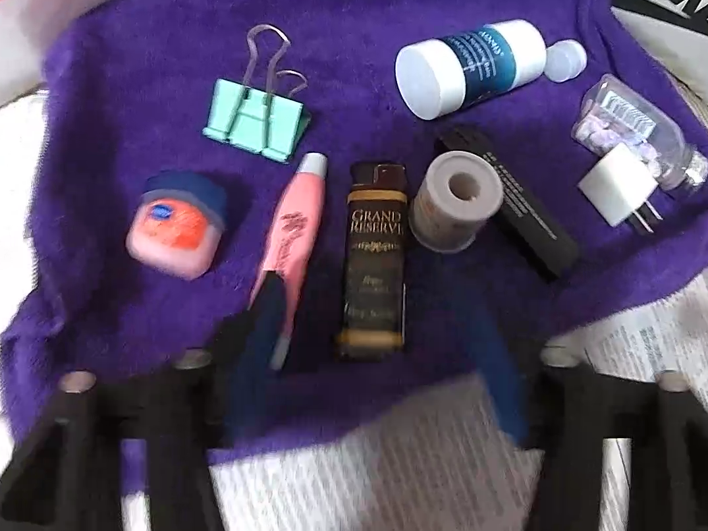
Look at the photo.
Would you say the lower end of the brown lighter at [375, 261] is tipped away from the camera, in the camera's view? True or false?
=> False
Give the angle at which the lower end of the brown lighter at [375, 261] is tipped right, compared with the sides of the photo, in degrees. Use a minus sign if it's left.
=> -3
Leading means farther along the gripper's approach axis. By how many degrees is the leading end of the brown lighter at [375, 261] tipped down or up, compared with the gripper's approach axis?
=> Up by 43 degrees
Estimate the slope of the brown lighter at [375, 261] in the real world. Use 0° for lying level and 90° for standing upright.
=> 2 degrees
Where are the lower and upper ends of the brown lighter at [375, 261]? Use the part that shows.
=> [370, 360] and [379, 162]
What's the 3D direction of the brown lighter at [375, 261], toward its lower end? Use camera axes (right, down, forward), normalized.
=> x=-0.07, y=0.94, z=-0.33
